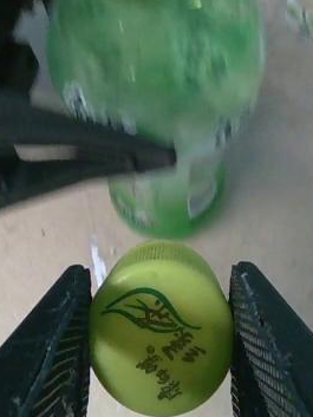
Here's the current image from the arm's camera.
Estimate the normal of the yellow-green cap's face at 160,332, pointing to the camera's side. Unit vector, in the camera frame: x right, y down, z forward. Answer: x=-0.03, y=0.17, z=-0.98
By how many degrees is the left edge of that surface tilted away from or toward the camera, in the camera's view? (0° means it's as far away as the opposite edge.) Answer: 1 deg away.
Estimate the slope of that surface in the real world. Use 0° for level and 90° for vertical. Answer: 26 deg.
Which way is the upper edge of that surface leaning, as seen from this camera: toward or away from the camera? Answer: Toward.
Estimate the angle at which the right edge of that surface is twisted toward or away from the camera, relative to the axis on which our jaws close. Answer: 1 deg toward.
